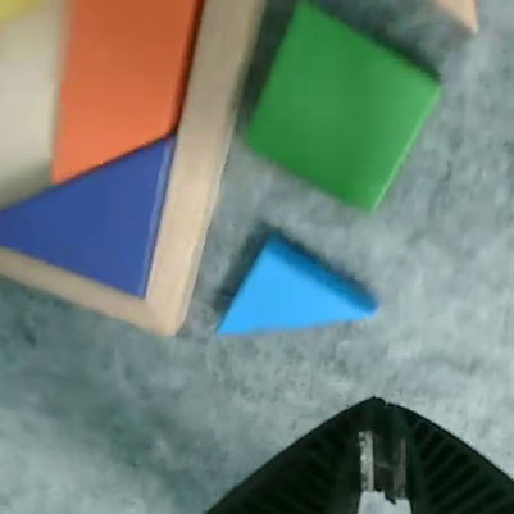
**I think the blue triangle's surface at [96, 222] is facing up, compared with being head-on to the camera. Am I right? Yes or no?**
No.

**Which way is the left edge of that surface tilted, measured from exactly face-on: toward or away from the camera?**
Away from the camera.

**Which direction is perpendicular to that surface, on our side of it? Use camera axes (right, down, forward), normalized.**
[-0.30, 0.43, -0.85]

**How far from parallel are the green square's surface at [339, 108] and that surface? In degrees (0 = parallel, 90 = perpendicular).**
2 degrees.

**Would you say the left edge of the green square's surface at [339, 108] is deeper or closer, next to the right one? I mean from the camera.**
Deeper.

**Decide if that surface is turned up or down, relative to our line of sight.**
Down.

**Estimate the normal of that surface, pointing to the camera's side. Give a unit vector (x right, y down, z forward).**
[-0.31, 0.41, -0.86]

